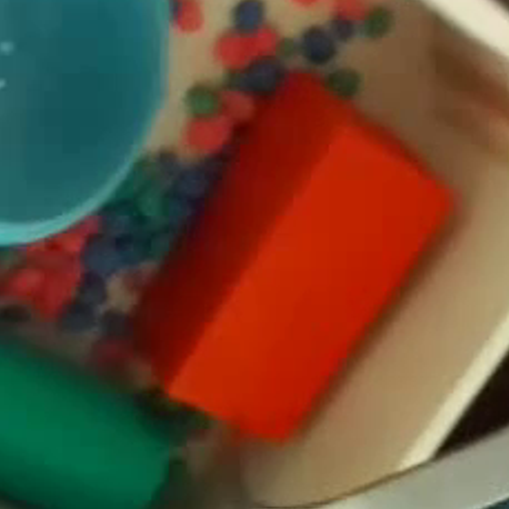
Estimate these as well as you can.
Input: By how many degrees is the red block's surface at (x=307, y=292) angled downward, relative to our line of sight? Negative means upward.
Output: 25
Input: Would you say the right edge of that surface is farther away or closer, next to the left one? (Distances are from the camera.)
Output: Farther away
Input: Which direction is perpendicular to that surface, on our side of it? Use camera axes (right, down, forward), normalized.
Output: (0.25, 0.39, -0.89)
